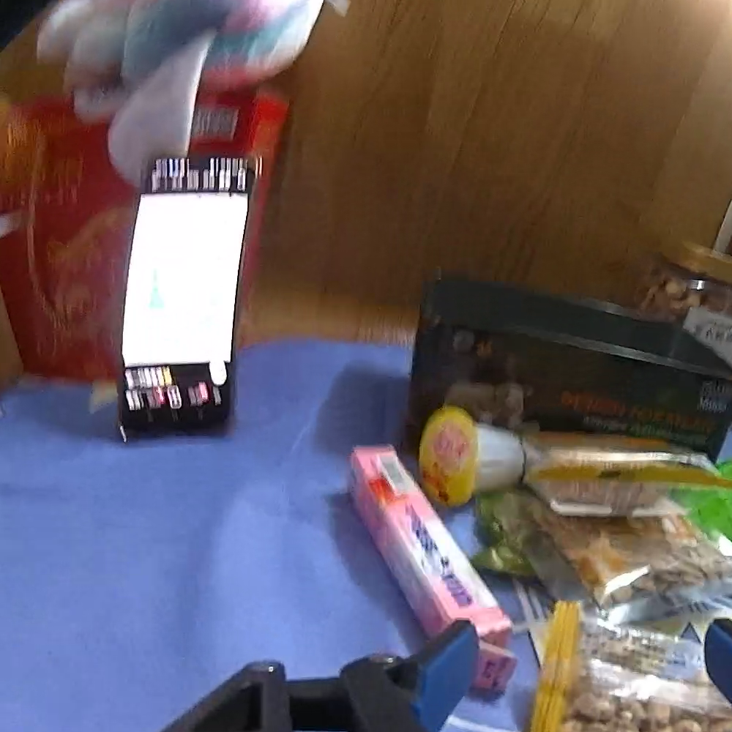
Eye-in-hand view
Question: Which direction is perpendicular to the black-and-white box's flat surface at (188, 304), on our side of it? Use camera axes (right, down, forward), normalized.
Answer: [0.28, 0.05, -0.96]

